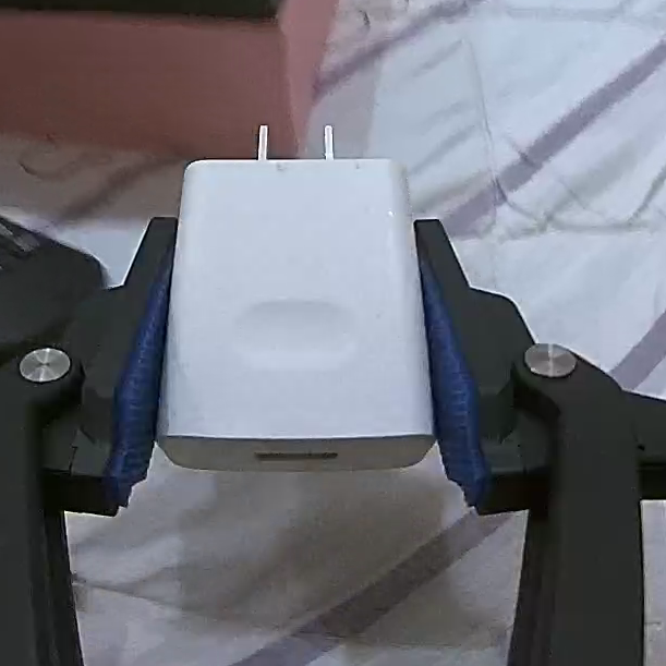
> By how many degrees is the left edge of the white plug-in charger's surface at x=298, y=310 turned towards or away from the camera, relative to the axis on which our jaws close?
away from the camera by 2 degrees
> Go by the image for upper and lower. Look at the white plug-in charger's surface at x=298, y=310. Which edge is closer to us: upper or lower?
the lower edge
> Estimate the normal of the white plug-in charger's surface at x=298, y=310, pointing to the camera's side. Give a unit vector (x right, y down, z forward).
x=0.03, y=-0.42, z=-0.91
